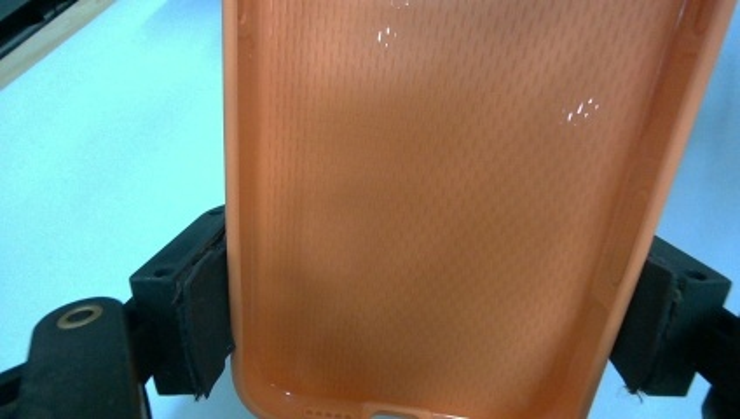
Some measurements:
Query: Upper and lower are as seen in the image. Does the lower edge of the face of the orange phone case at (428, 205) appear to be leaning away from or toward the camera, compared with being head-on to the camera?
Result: away
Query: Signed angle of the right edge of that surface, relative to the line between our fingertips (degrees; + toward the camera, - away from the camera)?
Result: 6
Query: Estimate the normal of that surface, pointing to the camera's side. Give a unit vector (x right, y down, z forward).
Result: (-0.11, 0.20, -0.97)
